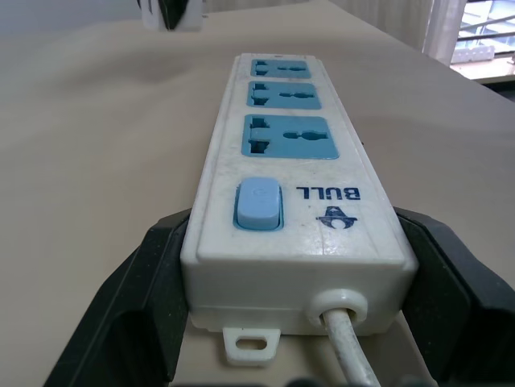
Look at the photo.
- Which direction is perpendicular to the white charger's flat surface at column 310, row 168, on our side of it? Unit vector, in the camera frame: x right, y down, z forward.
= x=0.01, y=-0.79, z=-0.61
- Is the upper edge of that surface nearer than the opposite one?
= No.
